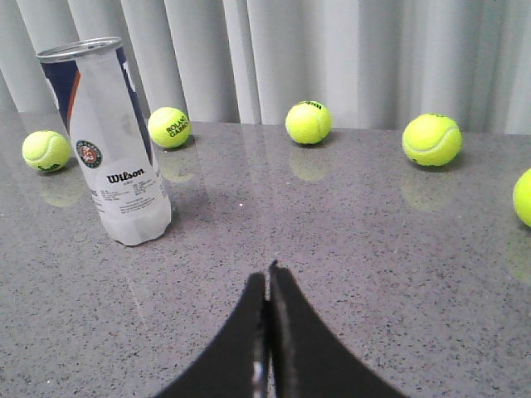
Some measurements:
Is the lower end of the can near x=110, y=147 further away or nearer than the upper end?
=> Further away
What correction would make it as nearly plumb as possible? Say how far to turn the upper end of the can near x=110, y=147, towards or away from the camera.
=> Turn it 5° away from the camera
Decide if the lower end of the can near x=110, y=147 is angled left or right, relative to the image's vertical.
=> Right
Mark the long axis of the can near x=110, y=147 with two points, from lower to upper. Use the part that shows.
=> x=142, y=242 and x=75, y=41
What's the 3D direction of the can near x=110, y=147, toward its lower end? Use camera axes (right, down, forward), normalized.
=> (0.08, 0.82, 0.57)
